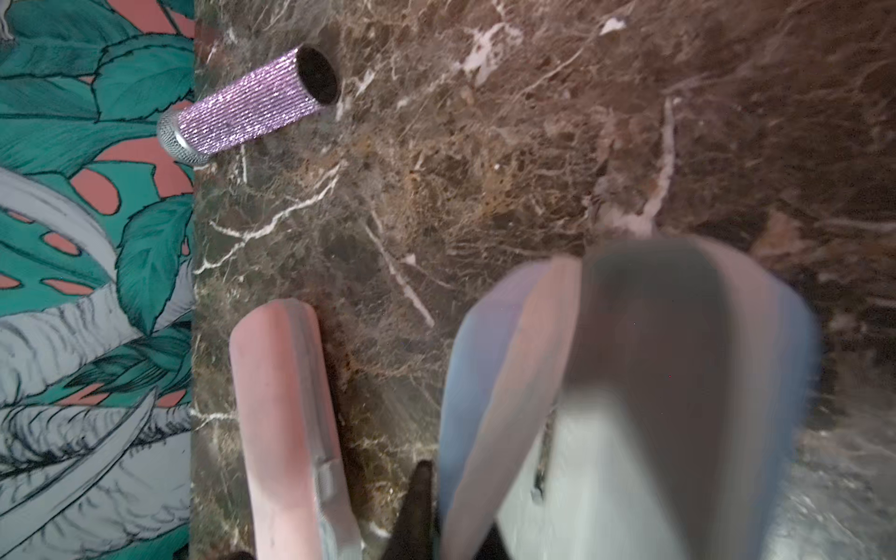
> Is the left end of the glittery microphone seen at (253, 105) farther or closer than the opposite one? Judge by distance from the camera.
farther
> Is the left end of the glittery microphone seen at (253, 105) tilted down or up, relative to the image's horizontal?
down
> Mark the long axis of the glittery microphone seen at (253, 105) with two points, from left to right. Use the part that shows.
(166, 150) and (332, 66)
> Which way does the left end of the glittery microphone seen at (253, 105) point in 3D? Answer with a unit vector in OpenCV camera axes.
(-0.87, -0.01, 0.50)
